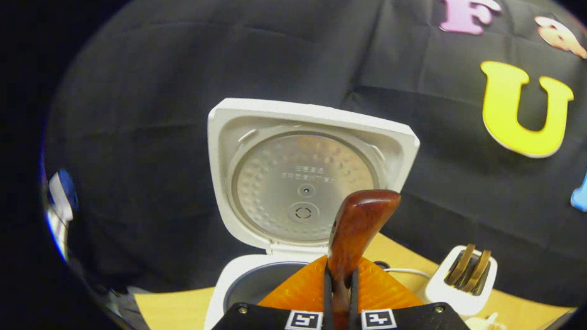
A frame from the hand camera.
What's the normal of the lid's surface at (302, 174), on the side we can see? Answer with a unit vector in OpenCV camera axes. [-0.06, 0.46, -0.88]
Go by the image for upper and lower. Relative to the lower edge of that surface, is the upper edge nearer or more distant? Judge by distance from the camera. Nearer
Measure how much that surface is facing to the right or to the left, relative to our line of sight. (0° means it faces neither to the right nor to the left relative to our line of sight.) 1° to the left
